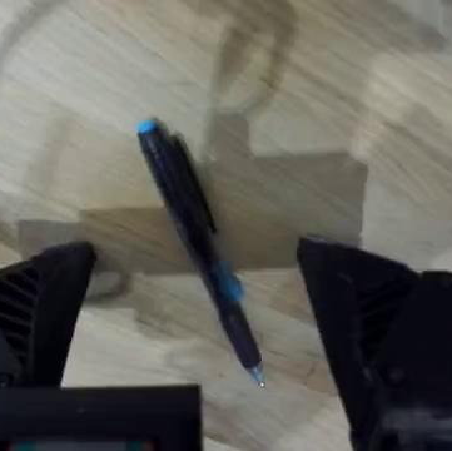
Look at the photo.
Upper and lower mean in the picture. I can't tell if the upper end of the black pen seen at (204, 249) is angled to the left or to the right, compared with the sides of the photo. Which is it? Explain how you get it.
Ends: upper (151, 118); lower (261, 387)
Result: left

